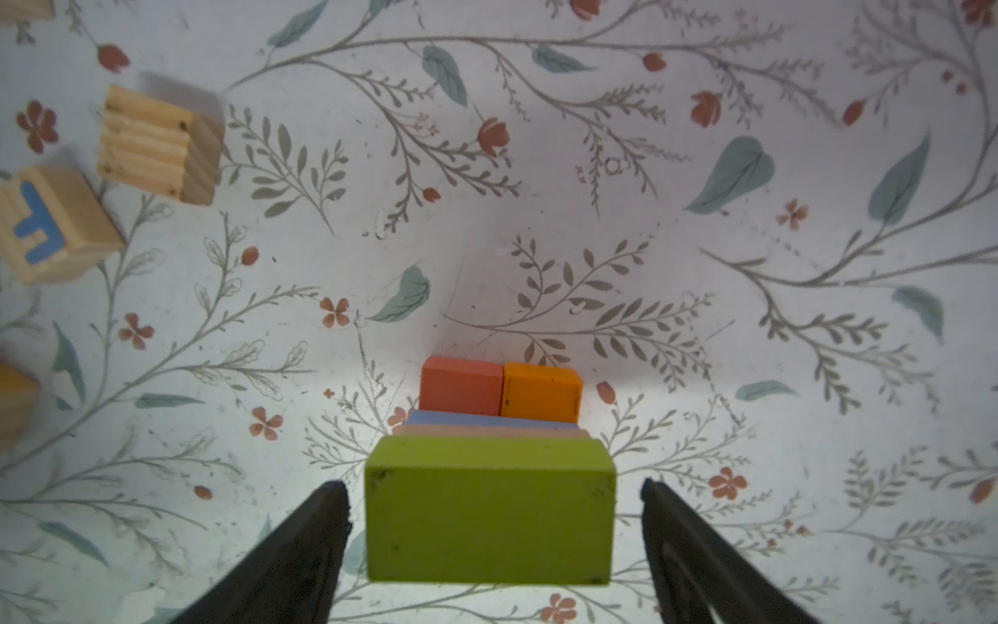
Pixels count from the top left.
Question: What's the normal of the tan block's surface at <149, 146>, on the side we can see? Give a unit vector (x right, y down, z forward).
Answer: x=-0.02, y=0.15, z=-0.99

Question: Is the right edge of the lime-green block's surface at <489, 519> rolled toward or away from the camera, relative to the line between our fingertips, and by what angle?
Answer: 1° toward

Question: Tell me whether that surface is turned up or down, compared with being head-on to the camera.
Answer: down

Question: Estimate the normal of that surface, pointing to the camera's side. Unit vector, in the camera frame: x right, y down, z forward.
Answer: x=0.01, y=0.14, z=-0.99

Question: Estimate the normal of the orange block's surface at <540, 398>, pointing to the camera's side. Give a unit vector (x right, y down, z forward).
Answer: x=0.00, y=0.11, z=-0.99

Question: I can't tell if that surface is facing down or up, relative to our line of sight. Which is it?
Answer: down

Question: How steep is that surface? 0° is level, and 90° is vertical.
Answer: 3°

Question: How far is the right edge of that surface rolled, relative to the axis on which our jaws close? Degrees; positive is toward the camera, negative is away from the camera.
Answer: 1

